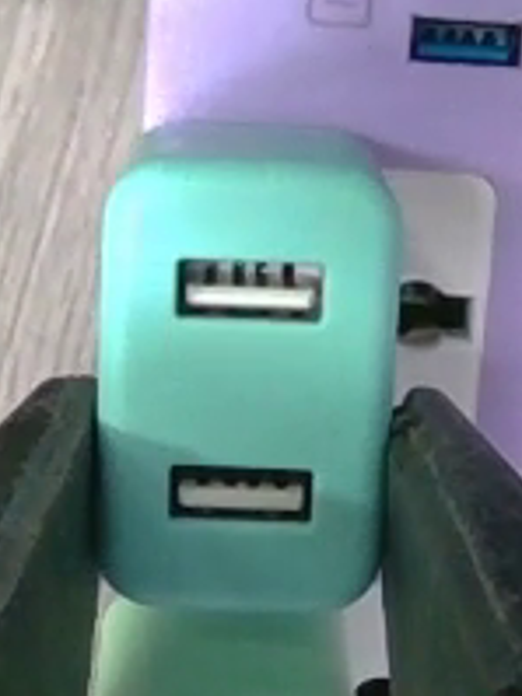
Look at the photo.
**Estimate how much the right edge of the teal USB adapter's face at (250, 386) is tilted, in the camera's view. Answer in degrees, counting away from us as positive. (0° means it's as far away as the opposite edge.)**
3

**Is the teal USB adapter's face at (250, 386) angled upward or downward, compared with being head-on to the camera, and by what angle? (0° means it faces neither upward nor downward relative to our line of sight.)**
13° downward

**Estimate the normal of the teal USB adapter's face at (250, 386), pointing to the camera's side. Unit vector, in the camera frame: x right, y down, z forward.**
[0.06, 0.21, -0.98]

